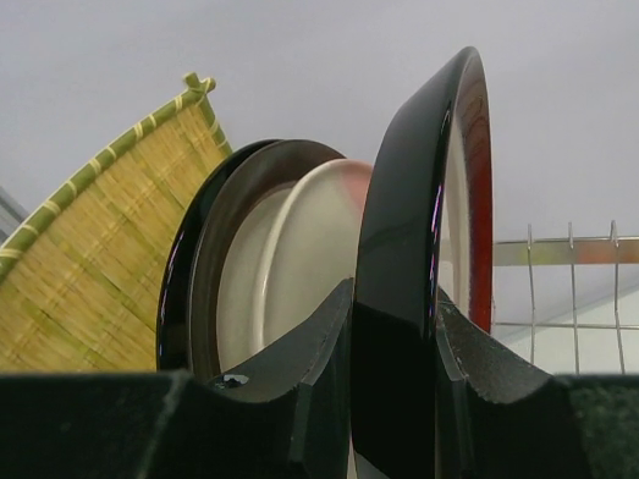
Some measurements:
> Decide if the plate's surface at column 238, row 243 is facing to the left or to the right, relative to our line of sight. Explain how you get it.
Normal (right, down, forward): x=0.76, y=-0.18, z=-0.62
Result: To the right
